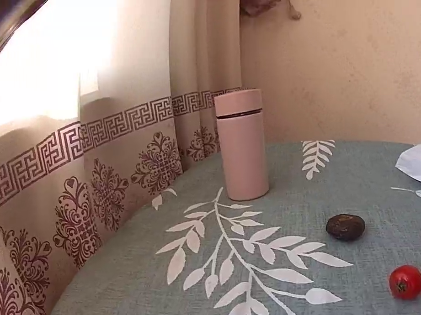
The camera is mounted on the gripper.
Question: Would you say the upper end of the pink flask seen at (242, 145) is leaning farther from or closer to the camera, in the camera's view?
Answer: closer

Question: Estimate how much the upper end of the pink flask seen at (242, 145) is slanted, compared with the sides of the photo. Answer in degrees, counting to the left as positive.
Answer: 6

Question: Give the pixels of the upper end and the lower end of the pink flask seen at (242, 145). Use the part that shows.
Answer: (238, 90) and (249, 200)

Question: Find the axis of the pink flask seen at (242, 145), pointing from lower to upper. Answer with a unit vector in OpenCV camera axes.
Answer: (-0.20, -0.95, -0.22)

